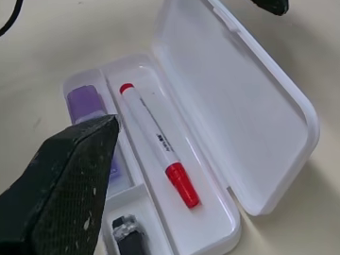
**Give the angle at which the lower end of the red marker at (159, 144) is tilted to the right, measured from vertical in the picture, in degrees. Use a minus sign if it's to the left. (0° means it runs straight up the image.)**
31

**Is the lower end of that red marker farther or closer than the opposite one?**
closer

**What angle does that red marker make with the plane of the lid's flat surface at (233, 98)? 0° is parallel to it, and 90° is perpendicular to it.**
2 deg

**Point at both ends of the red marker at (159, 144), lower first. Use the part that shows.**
(196, 205) and (124, 84)

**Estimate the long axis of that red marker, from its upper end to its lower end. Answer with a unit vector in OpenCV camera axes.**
(0.42, 0.64, -0.64)

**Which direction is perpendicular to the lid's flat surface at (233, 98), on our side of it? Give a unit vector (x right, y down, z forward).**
(-0.91, 0.15, -0.39)

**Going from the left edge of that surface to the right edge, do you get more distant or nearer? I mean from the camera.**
nearer

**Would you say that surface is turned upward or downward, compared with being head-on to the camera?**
down

